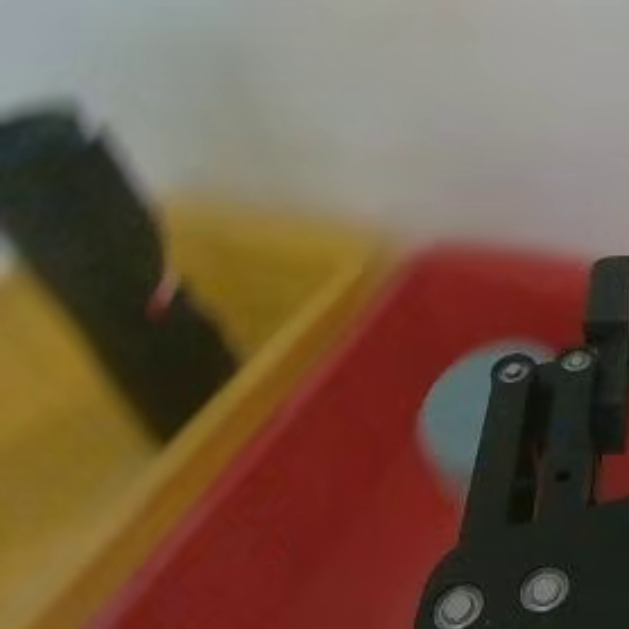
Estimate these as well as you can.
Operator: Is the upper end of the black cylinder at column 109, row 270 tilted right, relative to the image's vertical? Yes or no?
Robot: No
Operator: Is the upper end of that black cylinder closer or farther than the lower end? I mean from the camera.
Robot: Closer
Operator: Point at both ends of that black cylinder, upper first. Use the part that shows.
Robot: column 10, row 117 and column 203, row 416
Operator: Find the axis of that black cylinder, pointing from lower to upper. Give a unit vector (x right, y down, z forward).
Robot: x=-0.31, y=-0.66, z=-0.68
